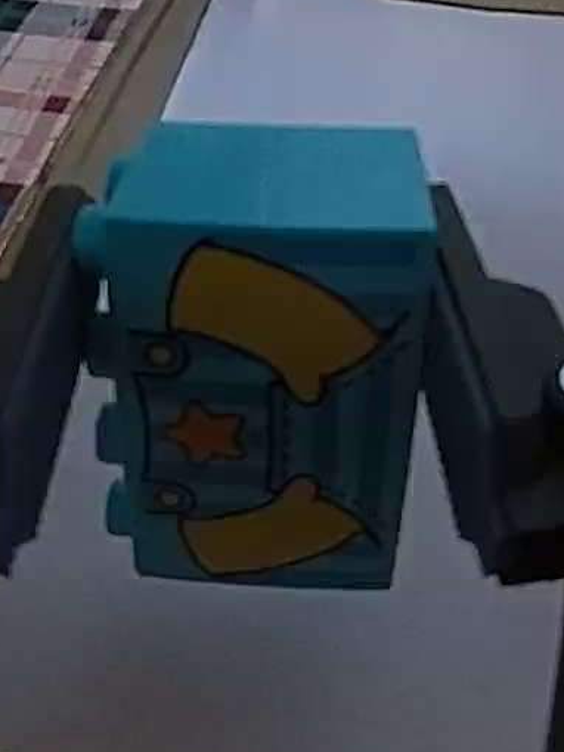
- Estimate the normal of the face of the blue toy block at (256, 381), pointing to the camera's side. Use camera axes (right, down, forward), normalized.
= x=-0.05, y=0.57, z=-0.82
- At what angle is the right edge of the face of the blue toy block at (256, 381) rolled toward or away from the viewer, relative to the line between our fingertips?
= 6 degrees toward
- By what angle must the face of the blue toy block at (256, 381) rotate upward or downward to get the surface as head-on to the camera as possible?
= turn it 35 degrees up
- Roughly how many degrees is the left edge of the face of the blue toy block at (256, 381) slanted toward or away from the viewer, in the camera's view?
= 6 degrees away
